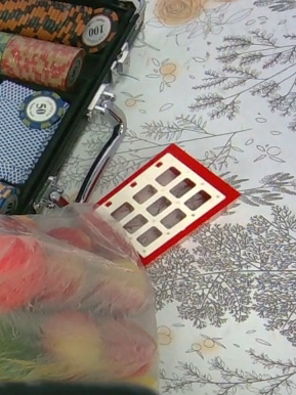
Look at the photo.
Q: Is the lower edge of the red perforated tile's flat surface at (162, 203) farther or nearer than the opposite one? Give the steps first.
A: Normal (right, down, forward): x=0.08, y=-0.36, z=-0.93
Result: nearer
